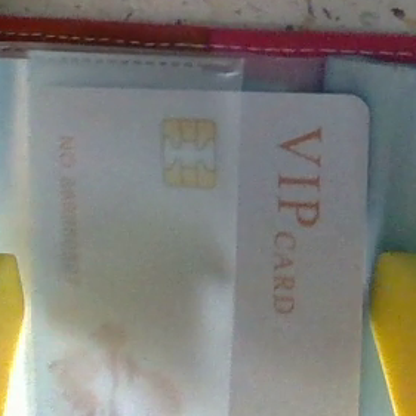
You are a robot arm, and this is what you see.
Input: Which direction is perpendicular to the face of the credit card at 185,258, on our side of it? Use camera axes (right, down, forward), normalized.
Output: (-0.18, 0.33, -0.93)
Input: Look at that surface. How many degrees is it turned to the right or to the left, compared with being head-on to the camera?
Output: Left by 14°
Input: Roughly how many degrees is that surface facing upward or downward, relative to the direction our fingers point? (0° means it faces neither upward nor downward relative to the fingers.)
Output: Up by 20°
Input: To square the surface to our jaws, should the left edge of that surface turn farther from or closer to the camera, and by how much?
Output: Turn it closer to the camera by 12°
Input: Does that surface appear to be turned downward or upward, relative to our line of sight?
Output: Down
